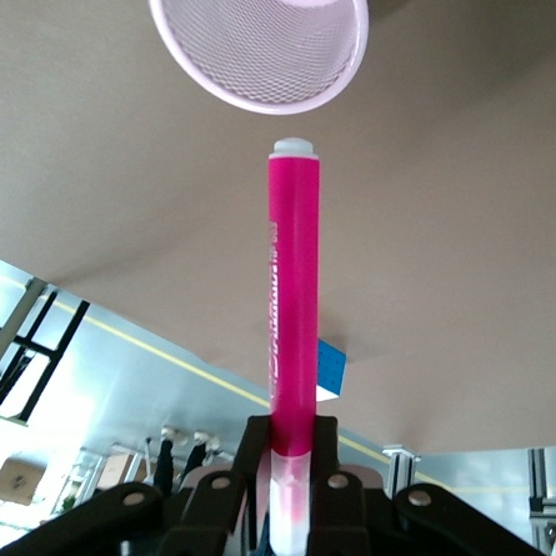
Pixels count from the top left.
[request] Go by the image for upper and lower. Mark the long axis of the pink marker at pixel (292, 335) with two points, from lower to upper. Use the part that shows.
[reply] (288, 555) and (295, 139)
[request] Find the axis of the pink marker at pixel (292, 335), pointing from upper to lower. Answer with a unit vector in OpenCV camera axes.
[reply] x=-0.01, y=0.98, z=0.22
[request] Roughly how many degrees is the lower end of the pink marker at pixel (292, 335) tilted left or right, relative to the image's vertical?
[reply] 1° left
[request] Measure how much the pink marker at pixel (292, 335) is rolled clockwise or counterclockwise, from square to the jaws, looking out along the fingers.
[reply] 3° clockwise
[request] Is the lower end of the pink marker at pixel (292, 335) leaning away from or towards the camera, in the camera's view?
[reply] Away from the camera
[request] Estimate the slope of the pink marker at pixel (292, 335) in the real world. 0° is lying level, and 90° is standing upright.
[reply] 44°
